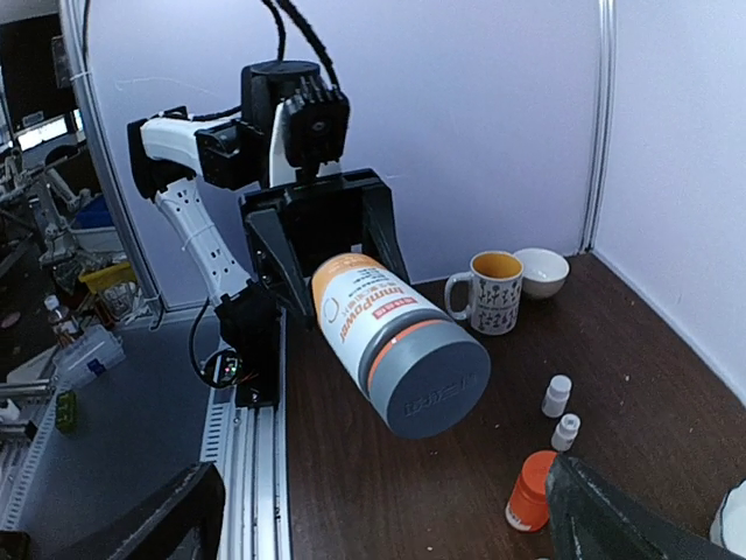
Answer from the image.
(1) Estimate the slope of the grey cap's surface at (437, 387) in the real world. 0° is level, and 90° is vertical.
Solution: 84 degrees
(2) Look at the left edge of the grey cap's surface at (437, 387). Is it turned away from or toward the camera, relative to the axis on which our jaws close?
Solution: toward the camera
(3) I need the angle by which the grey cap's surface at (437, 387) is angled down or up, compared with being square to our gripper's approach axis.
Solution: down by 2 degrees
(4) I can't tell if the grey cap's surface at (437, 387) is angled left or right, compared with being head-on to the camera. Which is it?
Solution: right
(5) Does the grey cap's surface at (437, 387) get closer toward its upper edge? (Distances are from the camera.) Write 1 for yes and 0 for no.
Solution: 1
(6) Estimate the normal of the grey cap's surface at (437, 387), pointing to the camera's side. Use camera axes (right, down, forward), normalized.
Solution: x=0.42, y=0.39, z=-0.82
